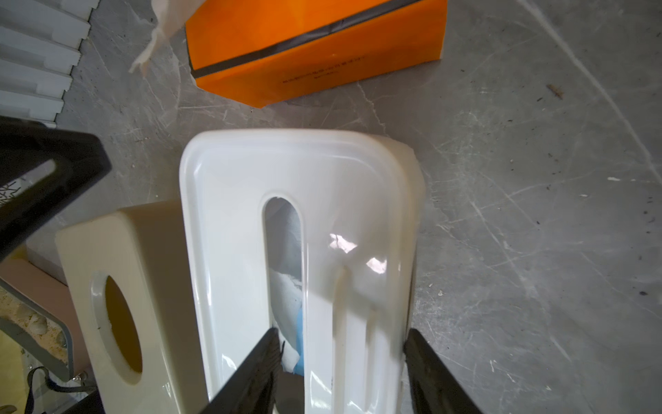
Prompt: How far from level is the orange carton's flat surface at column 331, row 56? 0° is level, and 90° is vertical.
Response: 88°.

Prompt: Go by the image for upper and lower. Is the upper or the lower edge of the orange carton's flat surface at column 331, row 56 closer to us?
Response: Upper.

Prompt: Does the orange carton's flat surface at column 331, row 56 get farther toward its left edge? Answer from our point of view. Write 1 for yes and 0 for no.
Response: 0

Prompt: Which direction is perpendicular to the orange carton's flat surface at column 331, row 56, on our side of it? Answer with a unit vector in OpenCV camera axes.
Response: x=0.13, y=0.98, z=0.12

